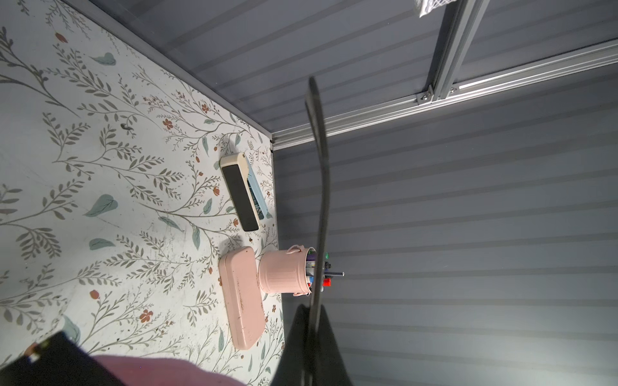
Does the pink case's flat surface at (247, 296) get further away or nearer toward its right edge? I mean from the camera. further away
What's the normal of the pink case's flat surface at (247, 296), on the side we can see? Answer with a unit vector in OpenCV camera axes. x=0.91, y=-0.14, z=-0.39
